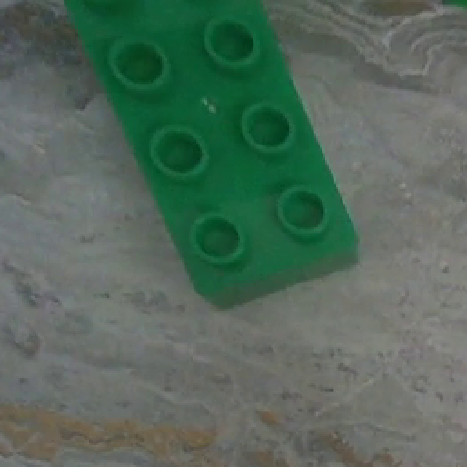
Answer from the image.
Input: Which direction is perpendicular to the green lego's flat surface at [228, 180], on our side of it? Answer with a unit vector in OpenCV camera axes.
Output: [-0.15, -0.22, -0.97]
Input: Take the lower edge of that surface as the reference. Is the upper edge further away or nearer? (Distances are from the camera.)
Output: further away
